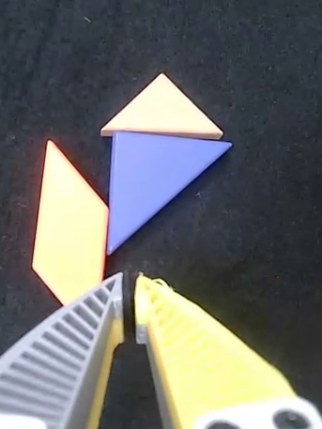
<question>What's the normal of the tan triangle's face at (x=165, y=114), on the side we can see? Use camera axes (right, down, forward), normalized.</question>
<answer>(0.13, -0.13, -0.98)</answer>
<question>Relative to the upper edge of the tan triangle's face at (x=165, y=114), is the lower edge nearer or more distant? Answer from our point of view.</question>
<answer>Nearer</answer>
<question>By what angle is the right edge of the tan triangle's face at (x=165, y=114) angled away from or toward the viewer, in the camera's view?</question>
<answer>Away by 8 degrees</answer>
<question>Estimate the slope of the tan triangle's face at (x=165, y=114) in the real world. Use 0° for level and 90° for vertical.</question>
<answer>3 degrees</answer>
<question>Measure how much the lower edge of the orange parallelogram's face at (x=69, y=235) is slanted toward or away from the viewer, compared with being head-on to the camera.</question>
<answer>Toward by 1 degree</answer>
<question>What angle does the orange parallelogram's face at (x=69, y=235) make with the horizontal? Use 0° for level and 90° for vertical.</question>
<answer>13 degrees</answer>
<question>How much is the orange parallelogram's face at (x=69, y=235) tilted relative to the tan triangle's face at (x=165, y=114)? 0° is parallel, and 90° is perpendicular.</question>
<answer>10 degrees</answer>
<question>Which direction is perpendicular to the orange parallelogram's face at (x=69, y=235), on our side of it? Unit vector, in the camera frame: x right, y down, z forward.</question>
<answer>(-0.04, -0.07, -1.00)</answer>
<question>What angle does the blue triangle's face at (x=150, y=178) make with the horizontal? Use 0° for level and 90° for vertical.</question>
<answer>1 degree</answer>
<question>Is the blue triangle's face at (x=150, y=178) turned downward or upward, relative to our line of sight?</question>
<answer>Up</answer>
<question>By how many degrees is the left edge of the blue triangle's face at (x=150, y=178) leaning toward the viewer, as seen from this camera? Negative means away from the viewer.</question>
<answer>9</answer>
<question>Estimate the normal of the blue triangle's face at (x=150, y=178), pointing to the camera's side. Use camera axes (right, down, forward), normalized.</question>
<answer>(0.17, -0.16, -0.97)</answer>
